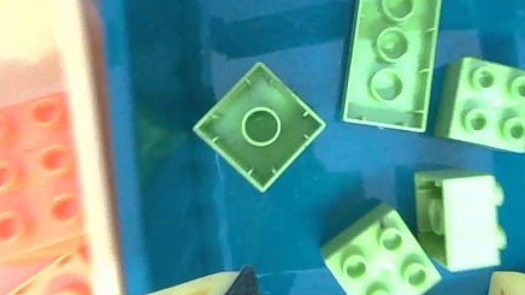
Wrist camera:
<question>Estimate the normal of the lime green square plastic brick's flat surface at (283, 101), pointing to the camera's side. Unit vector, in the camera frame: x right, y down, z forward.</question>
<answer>(0.01, -0.01, -1.00)</answer>
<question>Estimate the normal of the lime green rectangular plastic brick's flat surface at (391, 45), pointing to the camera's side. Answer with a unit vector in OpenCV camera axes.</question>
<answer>(-0.01, 0.06, -1.00)</answer>
